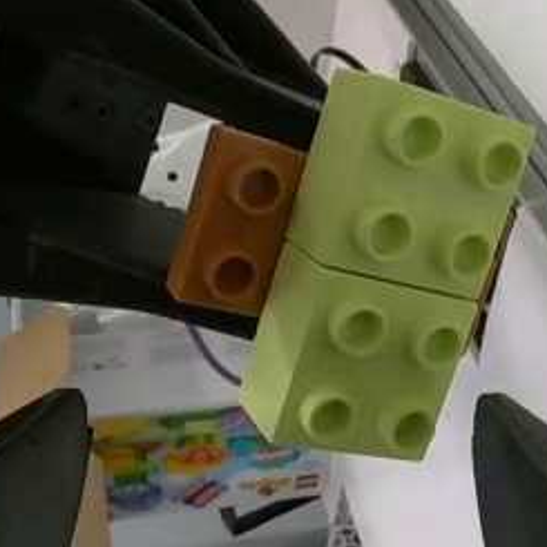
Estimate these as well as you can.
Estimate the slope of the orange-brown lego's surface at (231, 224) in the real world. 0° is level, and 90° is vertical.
81°
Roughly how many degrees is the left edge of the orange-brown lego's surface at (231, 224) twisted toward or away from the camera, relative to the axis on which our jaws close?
Toward the camera by 5°
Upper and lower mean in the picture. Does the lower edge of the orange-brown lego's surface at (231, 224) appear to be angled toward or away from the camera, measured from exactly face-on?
Away from the camera
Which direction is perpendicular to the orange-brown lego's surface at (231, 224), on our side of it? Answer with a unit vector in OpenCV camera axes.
(0.03, 0.25, -0.97)
